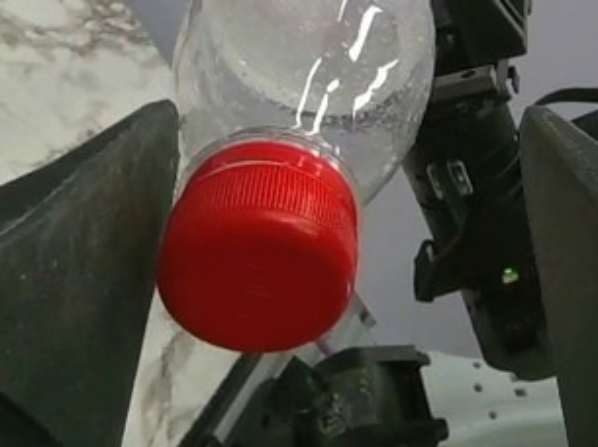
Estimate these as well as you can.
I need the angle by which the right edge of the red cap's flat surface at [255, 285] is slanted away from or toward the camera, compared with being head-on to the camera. toward by 6 deg
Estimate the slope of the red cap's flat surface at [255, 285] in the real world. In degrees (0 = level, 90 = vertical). 88 deg
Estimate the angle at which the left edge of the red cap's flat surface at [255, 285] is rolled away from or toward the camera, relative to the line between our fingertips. toward by 3 deg
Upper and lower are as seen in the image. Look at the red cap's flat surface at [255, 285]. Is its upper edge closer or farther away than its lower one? closer
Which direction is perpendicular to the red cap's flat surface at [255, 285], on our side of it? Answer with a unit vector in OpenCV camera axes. [-0.04, 0.57, -0.82]
